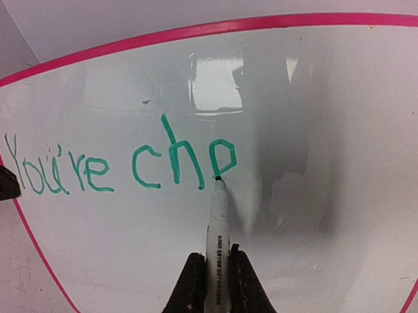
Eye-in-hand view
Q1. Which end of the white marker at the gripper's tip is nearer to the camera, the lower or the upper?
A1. The lower end.

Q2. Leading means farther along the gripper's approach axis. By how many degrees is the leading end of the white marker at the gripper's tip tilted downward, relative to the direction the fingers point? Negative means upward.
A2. 10

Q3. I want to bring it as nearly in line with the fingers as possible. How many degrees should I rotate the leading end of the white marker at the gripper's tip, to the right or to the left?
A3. Turn it to the left by 1 deg.

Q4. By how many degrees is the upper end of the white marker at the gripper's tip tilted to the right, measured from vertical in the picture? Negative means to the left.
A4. 1

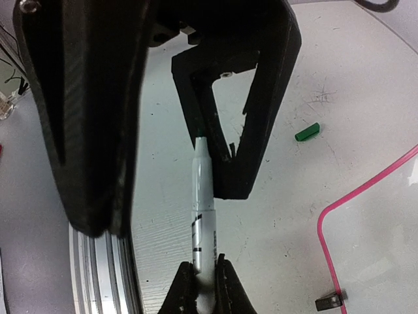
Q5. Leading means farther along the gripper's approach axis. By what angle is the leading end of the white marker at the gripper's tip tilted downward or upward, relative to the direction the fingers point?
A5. Upward by 49 deg.

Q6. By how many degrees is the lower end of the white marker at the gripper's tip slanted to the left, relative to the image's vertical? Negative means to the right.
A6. -1

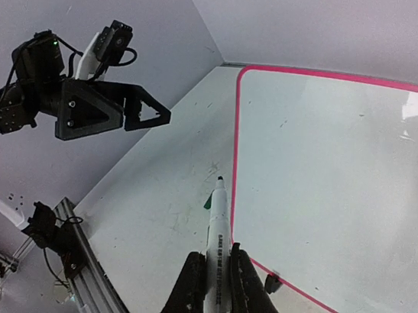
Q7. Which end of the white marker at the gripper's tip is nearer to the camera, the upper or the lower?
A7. The lower end.

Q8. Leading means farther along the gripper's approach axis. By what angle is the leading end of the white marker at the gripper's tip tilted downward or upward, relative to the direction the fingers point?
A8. Downward by 2 deg.

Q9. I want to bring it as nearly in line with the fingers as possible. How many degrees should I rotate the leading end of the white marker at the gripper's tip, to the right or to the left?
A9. Turn it to the left by 2 deg.

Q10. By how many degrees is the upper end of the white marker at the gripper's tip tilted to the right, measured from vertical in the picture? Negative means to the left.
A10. 2

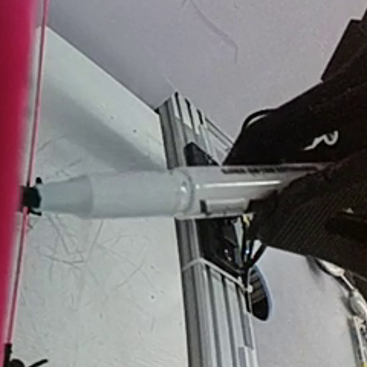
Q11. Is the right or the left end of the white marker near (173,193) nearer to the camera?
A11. The left end.

